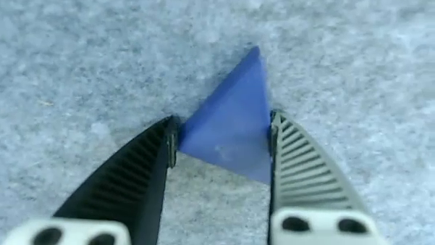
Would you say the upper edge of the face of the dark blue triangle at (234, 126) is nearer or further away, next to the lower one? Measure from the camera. nearer
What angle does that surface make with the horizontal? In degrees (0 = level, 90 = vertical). 4 degrees
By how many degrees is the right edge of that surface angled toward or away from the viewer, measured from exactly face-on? 6 degrees away
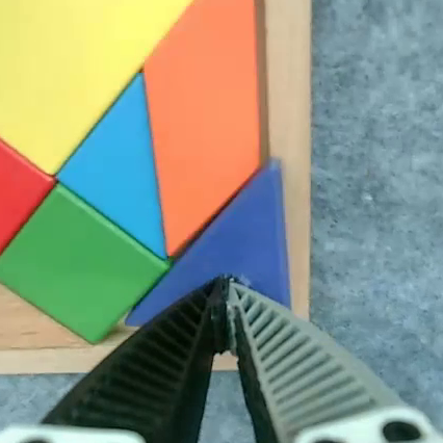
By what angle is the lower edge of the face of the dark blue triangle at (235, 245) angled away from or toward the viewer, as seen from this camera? 28 degrees away
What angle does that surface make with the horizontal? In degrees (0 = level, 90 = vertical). 4 degrees
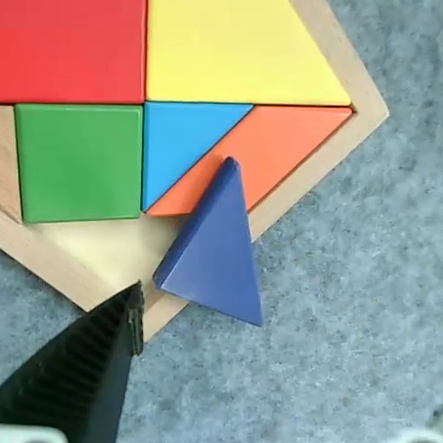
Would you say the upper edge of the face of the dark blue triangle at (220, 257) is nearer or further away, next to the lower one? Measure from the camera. nearer
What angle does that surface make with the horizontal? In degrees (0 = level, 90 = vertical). 1 degree
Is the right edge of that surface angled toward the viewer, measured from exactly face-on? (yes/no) no
